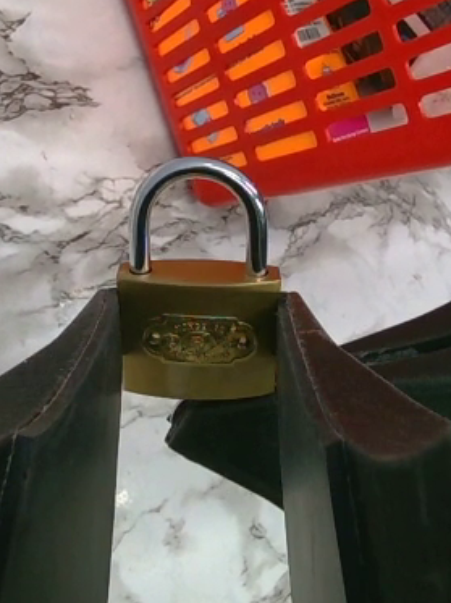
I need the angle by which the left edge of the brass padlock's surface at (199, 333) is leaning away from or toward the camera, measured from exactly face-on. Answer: 5° away.
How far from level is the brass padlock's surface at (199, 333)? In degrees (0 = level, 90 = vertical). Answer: 57°.
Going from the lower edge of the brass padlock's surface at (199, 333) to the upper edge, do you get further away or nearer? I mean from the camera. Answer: Nearer.
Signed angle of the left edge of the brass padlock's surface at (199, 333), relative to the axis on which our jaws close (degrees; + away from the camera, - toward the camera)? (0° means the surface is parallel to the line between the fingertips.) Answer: 2
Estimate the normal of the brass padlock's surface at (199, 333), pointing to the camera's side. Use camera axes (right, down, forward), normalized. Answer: x=-0.04, y=0.49, z=-0.87
